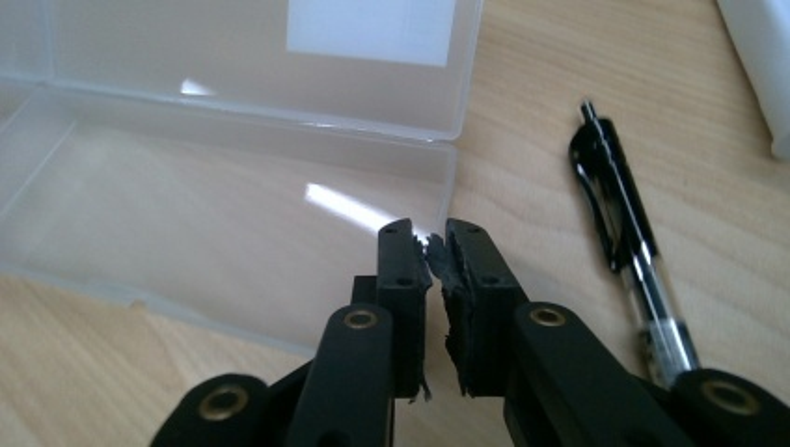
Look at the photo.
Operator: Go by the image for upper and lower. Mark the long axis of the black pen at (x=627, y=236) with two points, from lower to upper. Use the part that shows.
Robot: (x=682, y=385) and (x=577, y=104)
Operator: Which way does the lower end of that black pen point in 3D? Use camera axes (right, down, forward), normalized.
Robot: [0.14, 0.92, -0.37]
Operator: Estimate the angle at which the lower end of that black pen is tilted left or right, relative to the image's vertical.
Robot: 21 degrees right.
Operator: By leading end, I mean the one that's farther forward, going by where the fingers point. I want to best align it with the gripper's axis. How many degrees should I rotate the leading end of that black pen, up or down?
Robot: Turn it 50 degrees down.
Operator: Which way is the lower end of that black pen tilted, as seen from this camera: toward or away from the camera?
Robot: Toward.
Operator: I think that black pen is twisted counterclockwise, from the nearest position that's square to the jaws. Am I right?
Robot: Yep.
